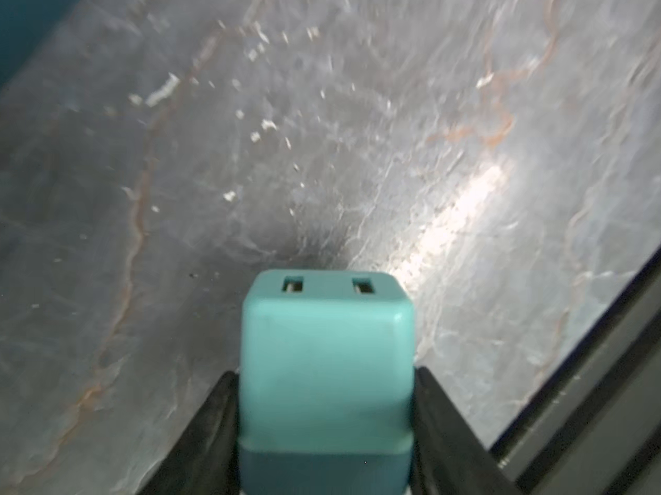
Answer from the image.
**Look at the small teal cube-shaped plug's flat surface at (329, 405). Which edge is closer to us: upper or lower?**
upper

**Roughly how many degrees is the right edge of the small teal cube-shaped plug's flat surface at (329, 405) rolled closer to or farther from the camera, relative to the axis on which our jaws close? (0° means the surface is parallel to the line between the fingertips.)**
farther by 3°

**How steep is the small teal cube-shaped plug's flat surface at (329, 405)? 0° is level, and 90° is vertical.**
1°

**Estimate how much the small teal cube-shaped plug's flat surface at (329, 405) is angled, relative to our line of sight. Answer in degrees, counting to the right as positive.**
4

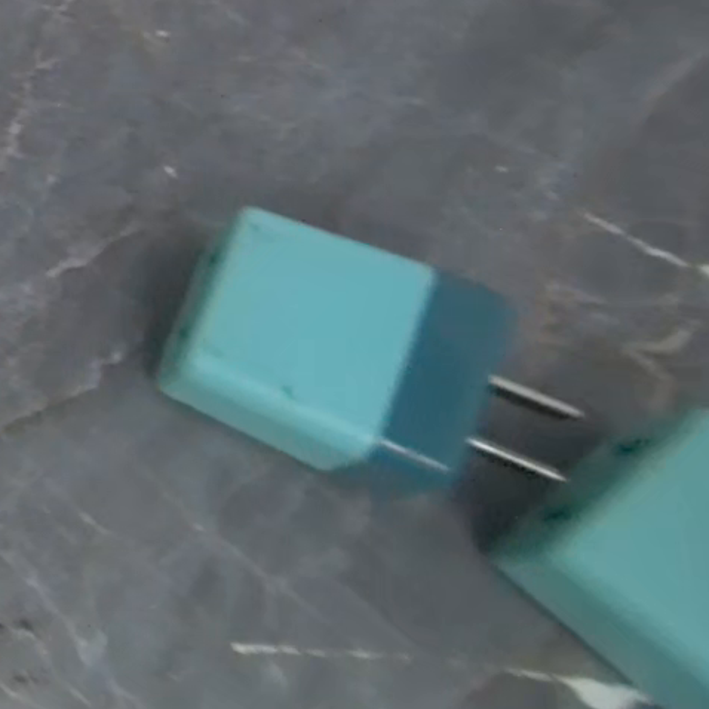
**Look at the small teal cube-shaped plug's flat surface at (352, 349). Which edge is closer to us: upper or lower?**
lower

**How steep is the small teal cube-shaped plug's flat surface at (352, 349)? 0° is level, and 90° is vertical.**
3°

